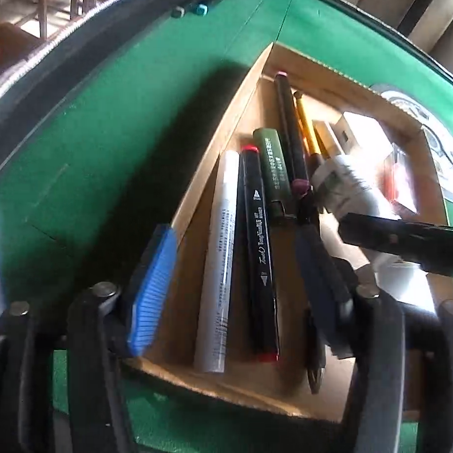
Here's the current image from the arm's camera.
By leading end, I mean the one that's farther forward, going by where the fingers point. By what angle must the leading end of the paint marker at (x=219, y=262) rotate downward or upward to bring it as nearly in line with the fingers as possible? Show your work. Ends: upper (x=229, y=150); lower (x=209, y=372)
Axis, lower to upper (right, down, forward): (0.07, -0.85, 0.52)
Fingers: (0.02, -0.49, 0.87)
Result: turn it downward by 29 degrees
